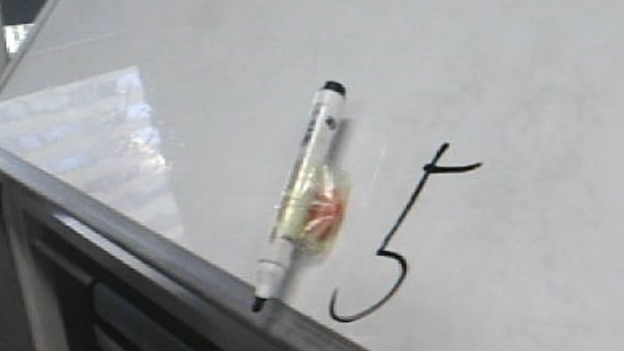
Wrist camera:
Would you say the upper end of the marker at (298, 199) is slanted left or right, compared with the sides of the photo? Right.
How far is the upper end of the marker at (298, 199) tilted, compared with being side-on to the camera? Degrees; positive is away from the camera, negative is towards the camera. 17
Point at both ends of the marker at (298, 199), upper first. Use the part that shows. (337, 82) and (259, 312)
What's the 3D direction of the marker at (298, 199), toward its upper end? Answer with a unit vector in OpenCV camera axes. (0.31, -0.90, 0.31)
